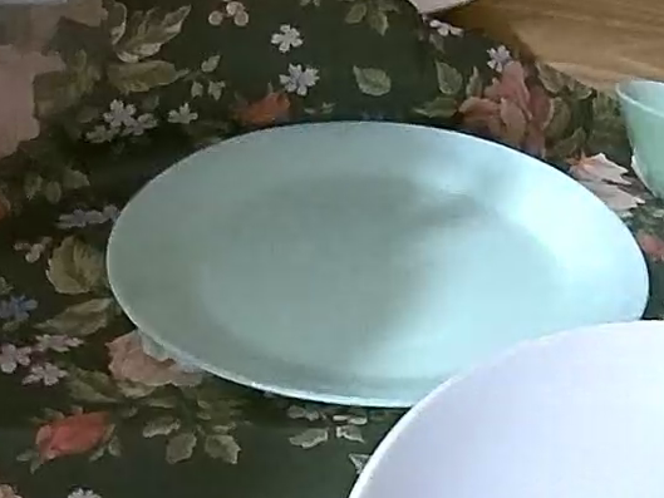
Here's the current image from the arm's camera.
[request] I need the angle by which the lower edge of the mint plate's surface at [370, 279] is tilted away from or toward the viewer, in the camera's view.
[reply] 57° toward the viewer.
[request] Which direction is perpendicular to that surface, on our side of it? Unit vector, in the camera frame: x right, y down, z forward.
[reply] x=0.02, y=-0.86, z=-0.50
